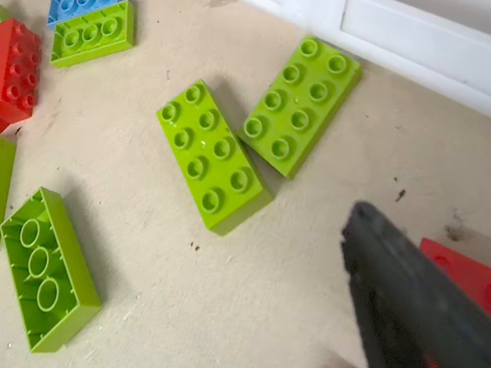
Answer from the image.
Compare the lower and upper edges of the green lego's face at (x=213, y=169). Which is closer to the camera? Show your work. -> Normal (right, down, forward): [-0.30, -0.22, -0.93]
Result: the lower edge
